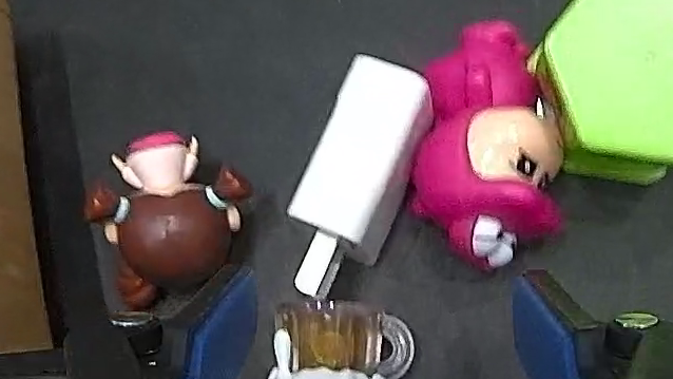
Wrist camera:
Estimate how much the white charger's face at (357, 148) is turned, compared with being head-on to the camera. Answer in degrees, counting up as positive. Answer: 18
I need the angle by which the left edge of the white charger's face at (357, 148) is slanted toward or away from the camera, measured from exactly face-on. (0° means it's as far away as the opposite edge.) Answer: 4° away from the camera
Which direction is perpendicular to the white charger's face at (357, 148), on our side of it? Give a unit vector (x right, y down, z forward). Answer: (-0.10, -0.27, -0.96)
